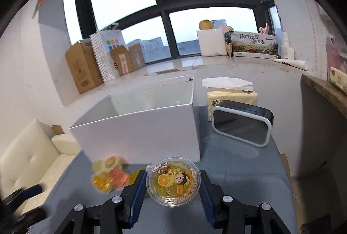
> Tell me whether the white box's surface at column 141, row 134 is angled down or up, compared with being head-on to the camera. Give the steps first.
Normal (right, down, forward): (-0.12, 0.50, -0.85)
Result: down
